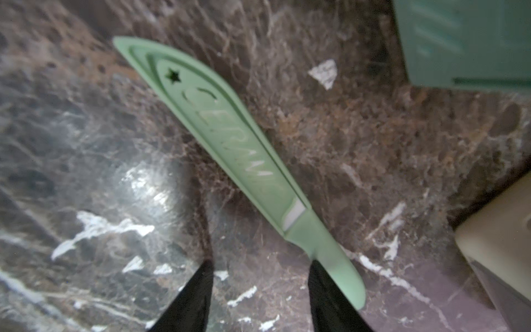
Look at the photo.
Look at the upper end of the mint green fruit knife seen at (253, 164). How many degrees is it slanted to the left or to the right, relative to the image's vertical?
39° to the left

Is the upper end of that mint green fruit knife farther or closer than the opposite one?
closer

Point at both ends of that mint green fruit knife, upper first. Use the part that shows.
(134, 19) and (366, 302)

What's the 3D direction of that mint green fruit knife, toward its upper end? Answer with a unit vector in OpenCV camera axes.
[-0.57, -0.68, -0.45]

